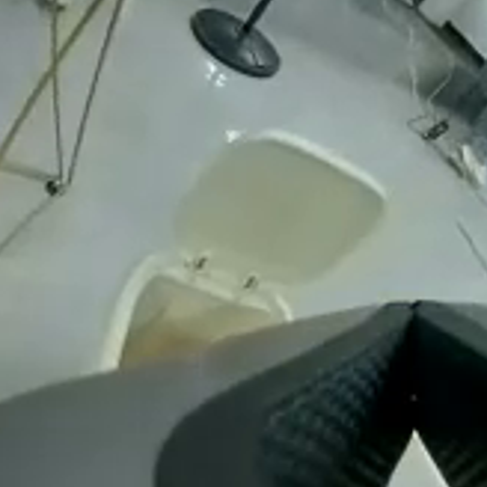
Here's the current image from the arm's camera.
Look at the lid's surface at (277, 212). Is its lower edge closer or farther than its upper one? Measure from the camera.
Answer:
farther
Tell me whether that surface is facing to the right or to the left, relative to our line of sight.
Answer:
to the left
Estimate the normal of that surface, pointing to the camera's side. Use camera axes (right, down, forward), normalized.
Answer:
x=-0.19, y=0.79, z=-0.58
